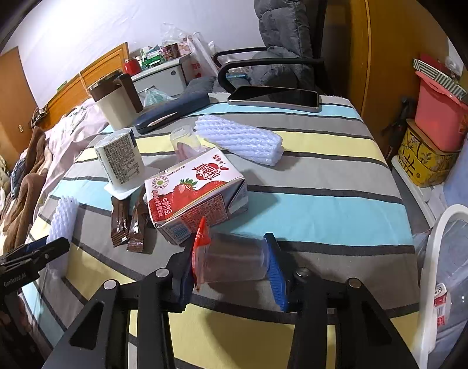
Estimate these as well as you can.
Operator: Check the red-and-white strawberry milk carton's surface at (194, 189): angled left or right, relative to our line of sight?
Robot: Left
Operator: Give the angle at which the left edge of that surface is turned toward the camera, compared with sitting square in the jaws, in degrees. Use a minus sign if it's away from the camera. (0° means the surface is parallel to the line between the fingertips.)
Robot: -13
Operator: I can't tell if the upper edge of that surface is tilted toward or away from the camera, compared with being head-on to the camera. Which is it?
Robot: Away from the camera
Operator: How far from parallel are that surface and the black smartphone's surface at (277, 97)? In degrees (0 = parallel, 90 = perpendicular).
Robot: 4 degrees
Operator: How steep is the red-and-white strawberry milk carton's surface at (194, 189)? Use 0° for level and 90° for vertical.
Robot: 3 degrees
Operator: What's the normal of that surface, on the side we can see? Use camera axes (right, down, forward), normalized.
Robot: (-0.21, -0.65, -0.73)
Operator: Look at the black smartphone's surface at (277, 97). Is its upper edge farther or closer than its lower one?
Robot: Farther
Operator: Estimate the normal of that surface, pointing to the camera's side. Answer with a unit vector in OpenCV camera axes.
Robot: (-0.17, -0.62, -0.76)
